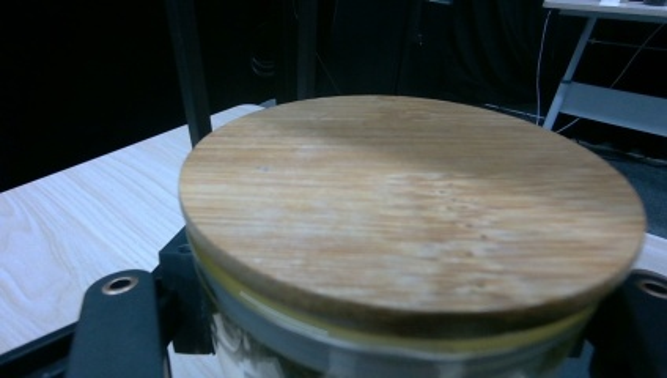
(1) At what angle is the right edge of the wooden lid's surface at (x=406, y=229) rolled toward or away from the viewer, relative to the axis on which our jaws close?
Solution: 1° away from the viewer
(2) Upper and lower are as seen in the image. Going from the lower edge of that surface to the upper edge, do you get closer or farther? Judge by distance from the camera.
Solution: farther
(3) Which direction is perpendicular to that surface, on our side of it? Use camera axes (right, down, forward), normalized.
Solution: x=0.02, y=-0.83, z=-0.56
